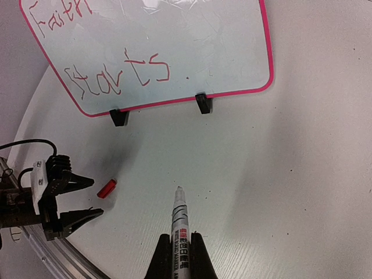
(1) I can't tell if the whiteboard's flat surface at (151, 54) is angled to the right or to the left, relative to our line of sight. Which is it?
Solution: Left
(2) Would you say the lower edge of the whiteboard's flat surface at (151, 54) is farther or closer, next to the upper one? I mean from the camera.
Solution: Farther
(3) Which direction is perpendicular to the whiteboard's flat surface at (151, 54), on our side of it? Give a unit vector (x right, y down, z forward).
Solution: [-0.20, 0.74, -0.64]
